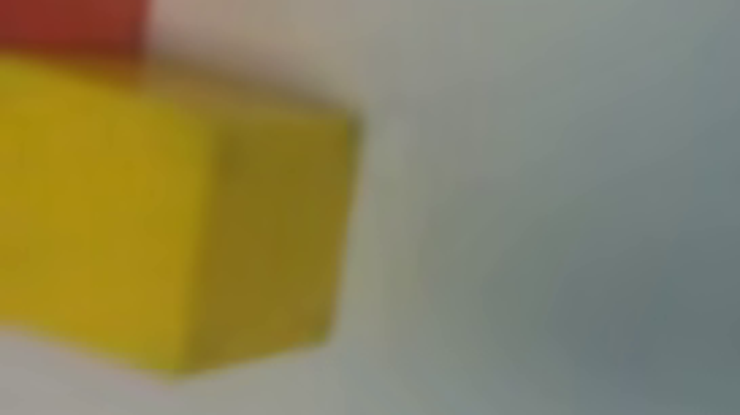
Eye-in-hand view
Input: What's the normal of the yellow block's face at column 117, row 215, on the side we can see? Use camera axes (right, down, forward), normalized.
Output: (-0.49, 0.12, -0.86)
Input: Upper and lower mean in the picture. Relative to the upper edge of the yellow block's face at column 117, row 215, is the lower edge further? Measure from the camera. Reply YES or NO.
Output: YES
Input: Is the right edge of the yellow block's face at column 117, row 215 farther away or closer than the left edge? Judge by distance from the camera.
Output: closer
